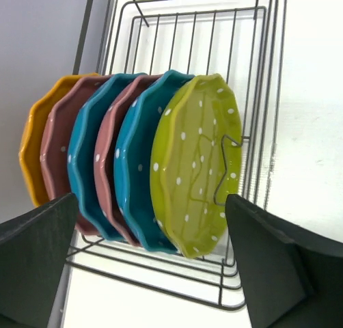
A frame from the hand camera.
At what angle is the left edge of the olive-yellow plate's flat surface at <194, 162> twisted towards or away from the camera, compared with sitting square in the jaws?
towards the camera by 54 degrees
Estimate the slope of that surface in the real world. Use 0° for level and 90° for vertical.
74 degrees
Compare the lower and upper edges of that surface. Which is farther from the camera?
the lower edge
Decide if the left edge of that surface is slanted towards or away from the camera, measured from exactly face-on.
towards the camera
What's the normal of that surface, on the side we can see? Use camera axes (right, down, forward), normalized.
x=0.83, y=0.09, z=-0.55
